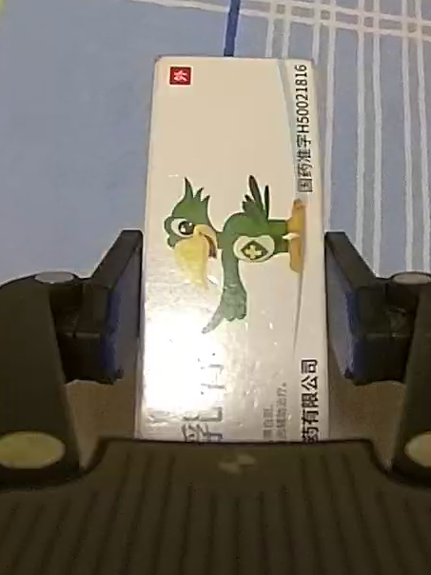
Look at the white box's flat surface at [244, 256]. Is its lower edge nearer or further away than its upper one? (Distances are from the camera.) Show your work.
Normal (right, down, forward): x=-0.04, y=-0.18, z=-0.98
Result: nearer
